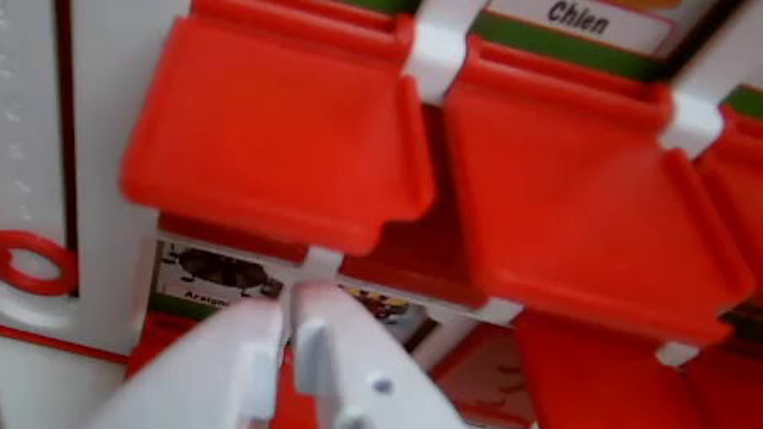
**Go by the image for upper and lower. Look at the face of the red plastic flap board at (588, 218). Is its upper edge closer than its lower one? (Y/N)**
N

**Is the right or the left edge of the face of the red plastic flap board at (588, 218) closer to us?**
Left.

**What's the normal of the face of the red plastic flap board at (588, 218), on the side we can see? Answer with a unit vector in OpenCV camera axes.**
(0.37, -0.68, -0.63)

